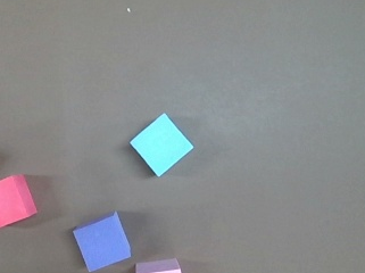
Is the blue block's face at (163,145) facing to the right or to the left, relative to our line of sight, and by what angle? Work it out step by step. Normal (right, down, forward): (0.05, -0.04, -1.00)
Result: 1° to the right.
